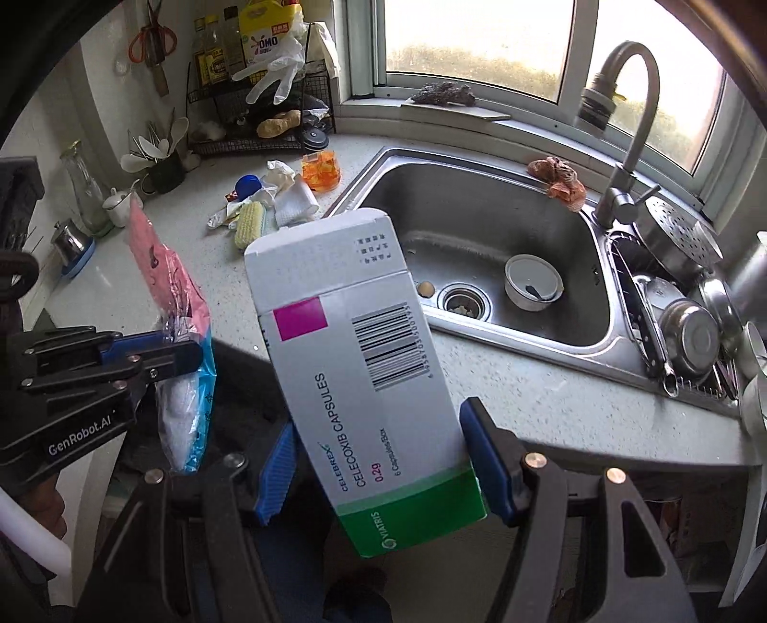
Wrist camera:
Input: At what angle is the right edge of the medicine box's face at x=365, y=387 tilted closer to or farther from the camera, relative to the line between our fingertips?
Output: 9 degrees farther
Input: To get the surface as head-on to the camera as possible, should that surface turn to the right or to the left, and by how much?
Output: Turn it 5 degrees left
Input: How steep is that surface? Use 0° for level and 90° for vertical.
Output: 30 degrees
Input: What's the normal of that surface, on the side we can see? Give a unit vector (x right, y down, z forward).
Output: x=0.14, y=-0.12, z=-0.98
